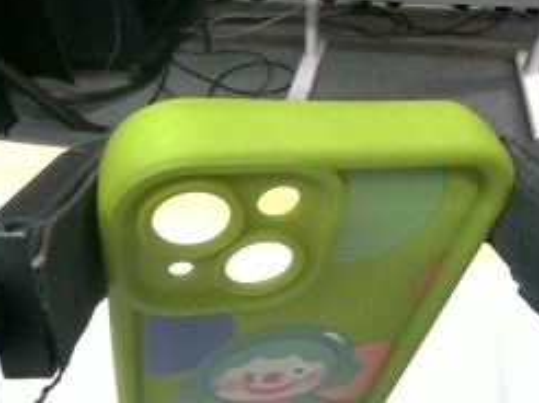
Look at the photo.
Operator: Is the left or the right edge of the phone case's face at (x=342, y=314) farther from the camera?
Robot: right
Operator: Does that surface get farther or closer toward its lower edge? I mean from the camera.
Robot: farther
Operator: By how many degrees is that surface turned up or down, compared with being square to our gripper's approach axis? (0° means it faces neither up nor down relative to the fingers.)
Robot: 18 degrees down
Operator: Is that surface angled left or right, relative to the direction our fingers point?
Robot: right
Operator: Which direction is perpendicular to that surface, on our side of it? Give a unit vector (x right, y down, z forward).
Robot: (0.18, 0.67, -0.72)
